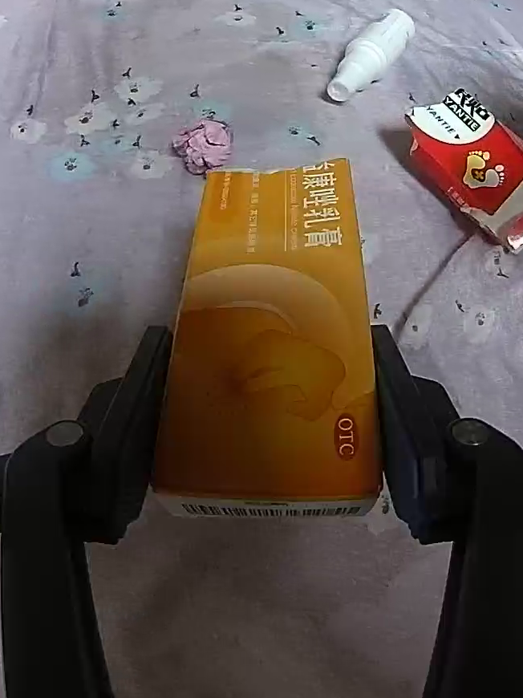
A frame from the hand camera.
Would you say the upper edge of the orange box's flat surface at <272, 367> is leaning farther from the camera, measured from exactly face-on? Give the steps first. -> Normal (right, down, forward): (-0.07, -0.49, -0.87)
Result: Yep.
